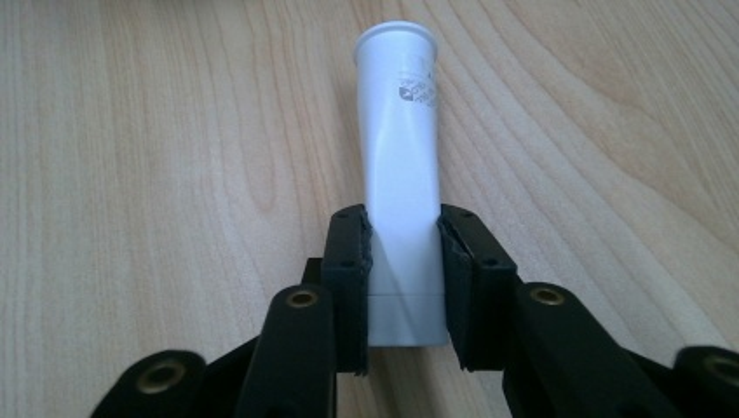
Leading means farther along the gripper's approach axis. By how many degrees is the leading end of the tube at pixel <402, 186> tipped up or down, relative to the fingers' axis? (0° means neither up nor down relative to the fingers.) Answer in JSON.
{"direction": "up", "degrees": 57}
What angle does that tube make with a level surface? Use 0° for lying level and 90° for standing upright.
4°
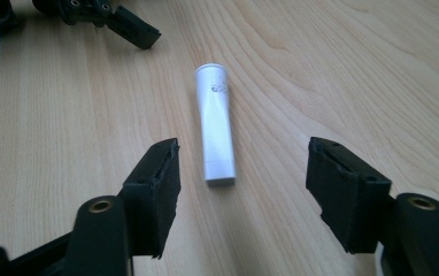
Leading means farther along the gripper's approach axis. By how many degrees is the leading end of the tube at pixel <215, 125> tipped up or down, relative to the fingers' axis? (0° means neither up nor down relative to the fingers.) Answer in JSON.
{"direction": "up", "degrees": 47}
